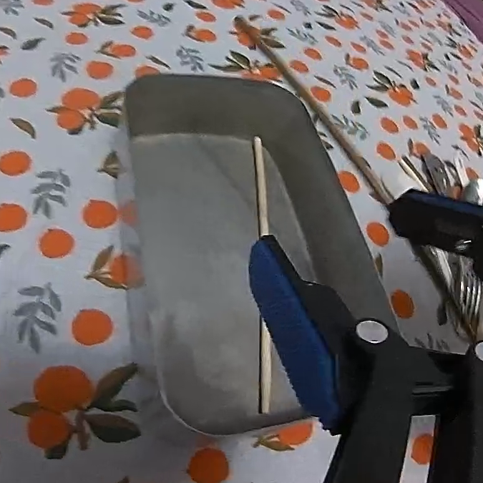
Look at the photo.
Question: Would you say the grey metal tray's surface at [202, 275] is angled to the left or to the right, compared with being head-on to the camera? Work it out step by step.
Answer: Normal (right, down, forward): (0.33, -0.49, -0.80)
Result: To the right.

